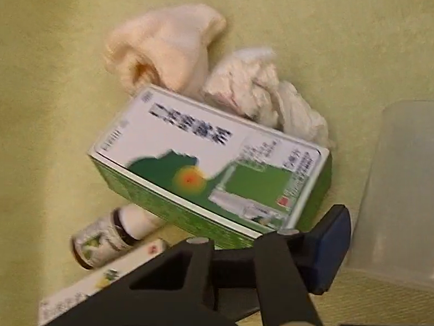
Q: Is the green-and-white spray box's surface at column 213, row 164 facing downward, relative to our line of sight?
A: nope
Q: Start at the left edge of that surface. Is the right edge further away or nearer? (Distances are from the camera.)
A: nearer
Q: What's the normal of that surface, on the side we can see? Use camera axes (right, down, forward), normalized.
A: x=-0.31, y=-0.44, z=-0.84
